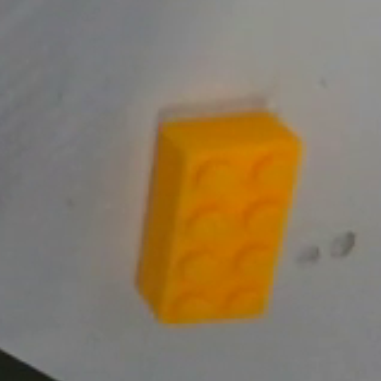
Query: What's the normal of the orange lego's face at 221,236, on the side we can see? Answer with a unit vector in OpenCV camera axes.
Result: (0.29, 0.50, -0.82)
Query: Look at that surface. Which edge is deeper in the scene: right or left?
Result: Right
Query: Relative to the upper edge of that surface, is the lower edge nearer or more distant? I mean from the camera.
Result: More distant
